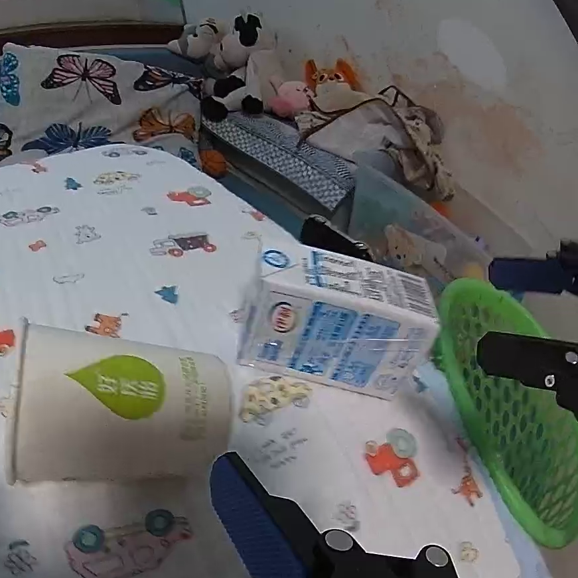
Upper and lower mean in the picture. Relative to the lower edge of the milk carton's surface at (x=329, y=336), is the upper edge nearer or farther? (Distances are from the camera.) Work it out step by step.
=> Normal (right, down, forward): x=0.01, y=0.62, z=-0.78
Result: Nearer
